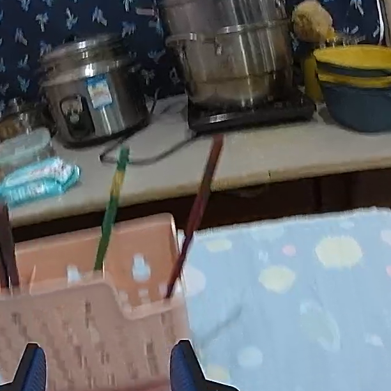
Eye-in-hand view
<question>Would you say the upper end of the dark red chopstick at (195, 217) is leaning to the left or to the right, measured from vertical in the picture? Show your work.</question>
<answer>Ends: upper (220, 134); lower (167, 299)
Result: To the right.</answer>
